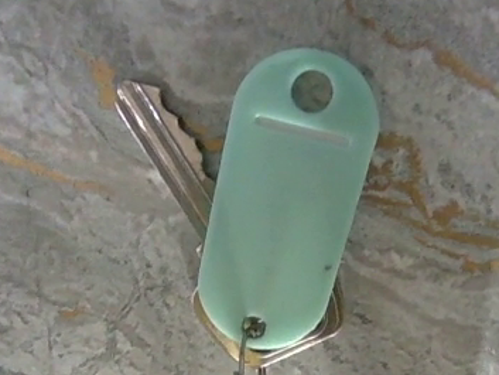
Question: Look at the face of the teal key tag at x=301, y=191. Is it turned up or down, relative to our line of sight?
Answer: Down.

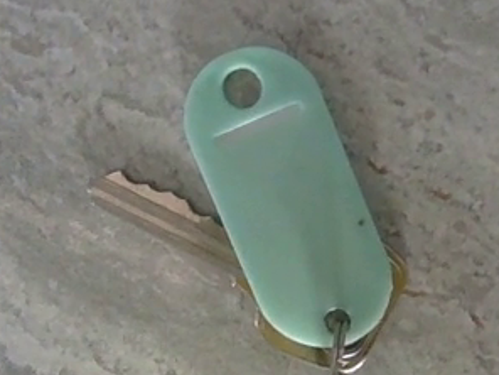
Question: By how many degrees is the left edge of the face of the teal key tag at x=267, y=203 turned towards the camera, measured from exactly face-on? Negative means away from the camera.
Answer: -6

